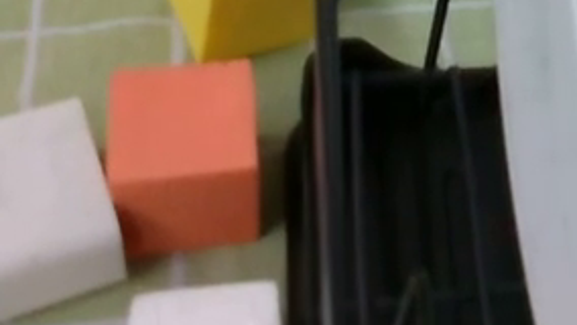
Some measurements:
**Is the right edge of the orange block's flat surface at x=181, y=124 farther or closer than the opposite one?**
closer

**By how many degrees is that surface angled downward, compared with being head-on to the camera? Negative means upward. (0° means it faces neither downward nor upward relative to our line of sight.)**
-34

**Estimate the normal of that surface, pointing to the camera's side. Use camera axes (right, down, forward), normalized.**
(-0.08, -0.53, -0.85)

